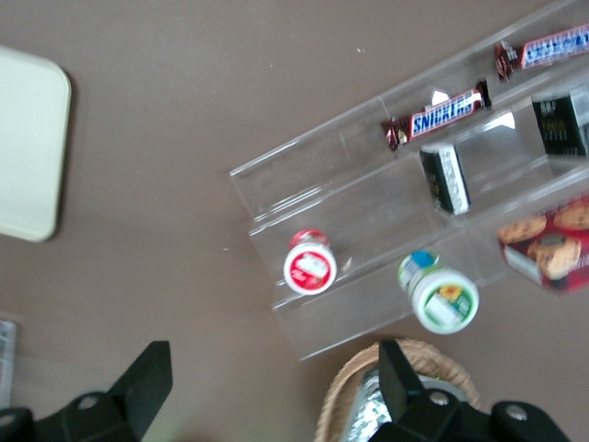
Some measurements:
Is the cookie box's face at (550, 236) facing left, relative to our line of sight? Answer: yep
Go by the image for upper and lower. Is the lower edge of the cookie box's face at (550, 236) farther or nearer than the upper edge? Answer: nearer
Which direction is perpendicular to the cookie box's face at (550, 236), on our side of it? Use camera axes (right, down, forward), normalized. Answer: [-0.46, -0.86, -0.22]
